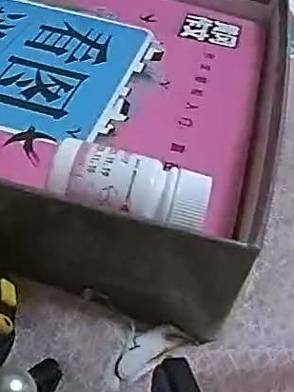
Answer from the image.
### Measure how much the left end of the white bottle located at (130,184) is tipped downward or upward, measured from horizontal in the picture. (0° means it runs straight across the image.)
Upward by 16°.

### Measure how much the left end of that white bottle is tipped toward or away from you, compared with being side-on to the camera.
Away from me by 1°.

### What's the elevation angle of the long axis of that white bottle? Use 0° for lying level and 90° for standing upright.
2°.

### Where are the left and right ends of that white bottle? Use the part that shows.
(51,162) and (209,208)

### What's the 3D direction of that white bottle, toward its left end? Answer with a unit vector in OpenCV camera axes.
(-0.96, -0.28, -0.01)

